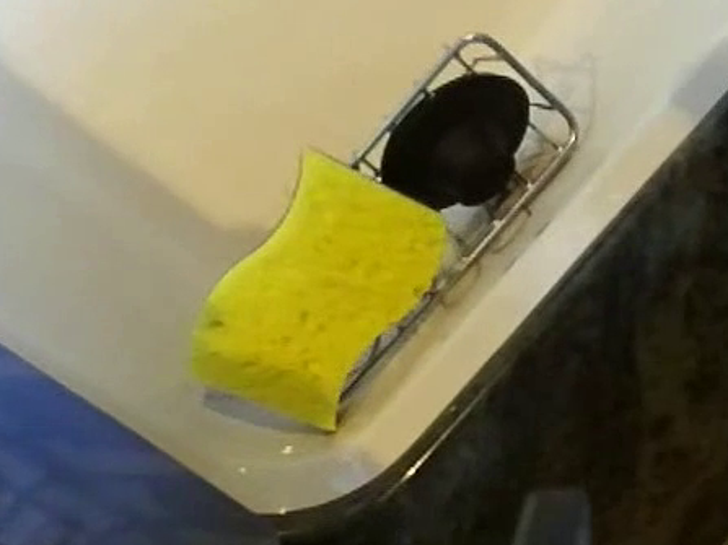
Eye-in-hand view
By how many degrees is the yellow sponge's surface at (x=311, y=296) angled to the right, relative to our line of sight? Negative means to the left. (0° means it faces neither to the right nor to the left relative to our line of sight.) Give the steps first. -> Normal (right, down, forward): x=-0.08, y=0.13, z=-0.99
Result: -7
